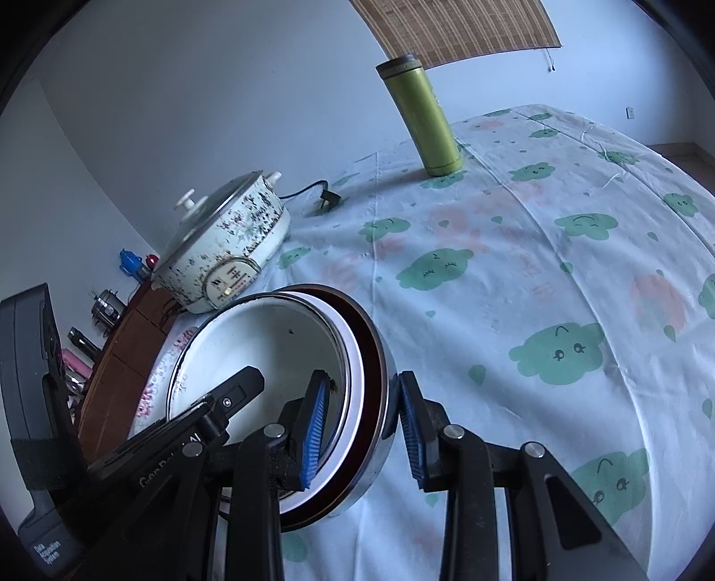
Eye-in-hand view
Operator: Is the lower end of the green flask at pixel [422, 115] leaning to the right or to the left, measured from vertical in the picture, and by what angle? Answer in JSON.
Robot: {"direction": "right", "degrees": 26}
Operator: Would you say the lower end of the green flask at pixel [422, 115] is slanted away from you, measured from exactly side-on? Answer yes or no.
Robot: Yes.
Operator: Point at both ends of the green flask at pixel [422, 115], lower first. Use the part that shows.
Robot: [448, 174] and [391, 59]
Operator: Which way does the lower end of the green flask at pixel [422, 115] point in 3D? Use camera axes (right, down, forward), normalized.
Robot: (0.49, 0.66, 0.58)
